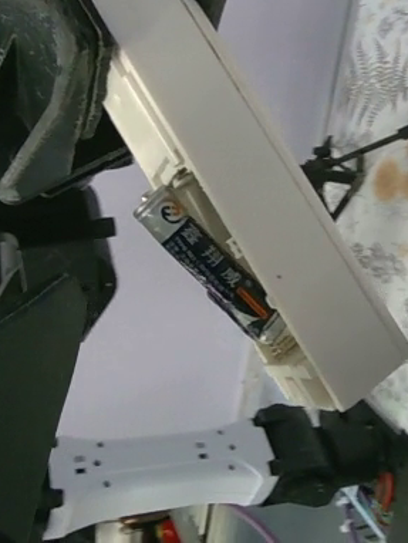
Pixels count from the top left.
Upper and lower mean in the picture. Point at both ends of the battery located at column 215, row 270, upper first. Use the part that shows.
column 145, row 194 and column 286, row 346
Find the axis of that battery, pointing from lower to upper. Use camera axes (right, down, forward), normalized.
(-0.68, -0.73, -0.09)
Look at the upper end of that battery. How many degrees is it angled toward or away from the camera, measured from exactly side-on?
Toward the camera by 6 deg.
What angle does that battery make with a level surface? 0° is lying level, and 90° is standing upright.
41 deg.
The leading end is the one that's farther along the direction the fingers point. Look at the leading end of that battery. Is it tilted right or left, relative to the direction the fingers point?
Left.
